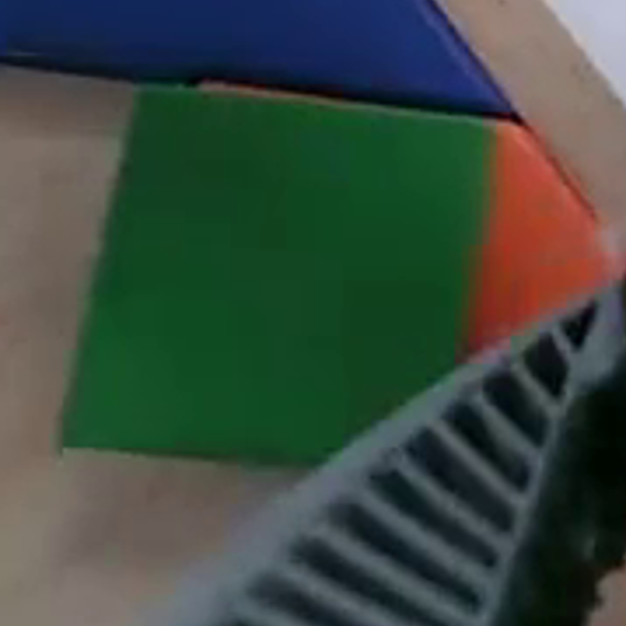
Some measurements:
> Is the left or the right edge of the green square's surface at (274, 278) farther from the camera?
the left edge
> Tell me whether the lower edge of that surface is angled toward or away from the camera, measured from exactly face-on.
toward the camera
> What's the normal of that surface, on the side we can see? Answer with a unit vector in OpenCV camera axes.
(-0.19, -0.18, -0.97)
